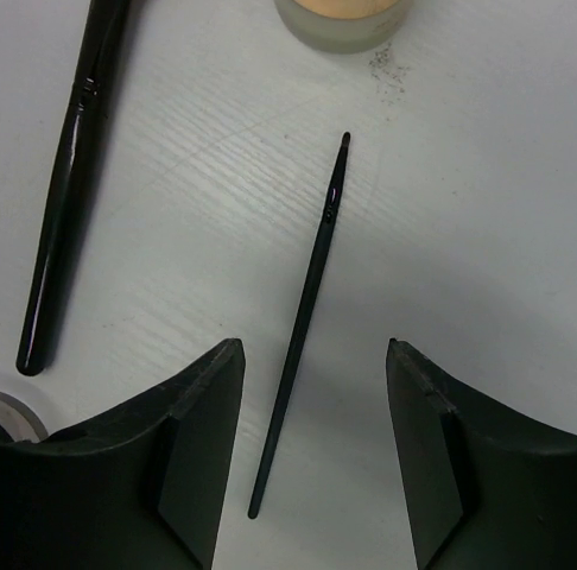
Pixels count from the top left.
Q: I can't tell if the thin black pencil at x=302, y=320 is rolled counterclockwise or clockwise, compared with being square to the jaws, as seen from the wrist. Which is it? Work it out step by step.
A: Ends: upper x=350, y=133; lower x=251, y=518
Axis, lower to upper (right, down, forward): x=0.24, y=-0.96, z=-0.10
Fingers: x=0.04, y=-0.76, z=0.65
Result: clockwise
